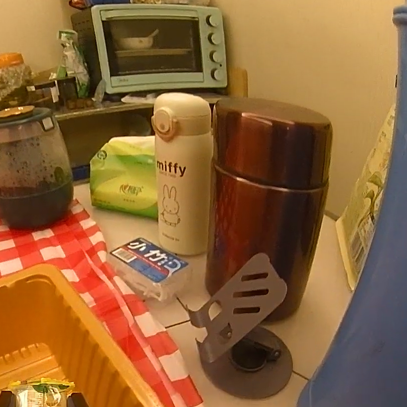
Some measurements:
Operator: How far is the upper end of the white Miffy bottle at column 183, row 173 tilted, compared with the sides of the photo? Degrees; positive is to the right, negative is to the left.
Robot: 0
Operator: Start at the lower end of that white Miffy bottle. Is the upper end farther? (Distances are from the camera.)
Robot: no
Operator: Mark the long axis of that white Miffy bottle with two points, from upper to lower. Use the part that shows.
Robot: column 181, row 92 and column 181, row 255
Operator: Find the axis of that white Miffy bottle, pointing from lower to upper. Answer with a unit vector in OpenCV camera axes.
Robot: x=0.07, y=-0.91, z=-0.40
